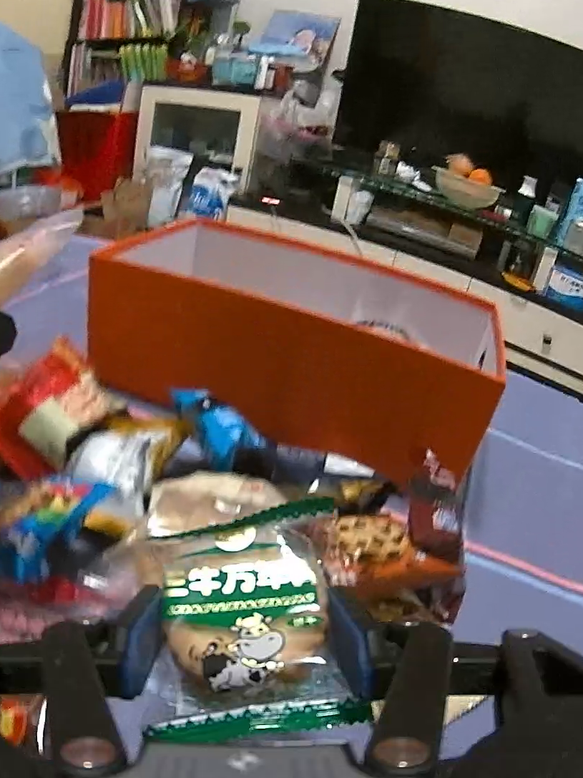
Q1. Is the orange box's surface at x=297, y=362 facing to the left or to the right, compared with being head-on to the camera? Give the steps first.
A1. Normal (right, down, forward): [-0.32, 0.42, -0.85]
Result: To the left.

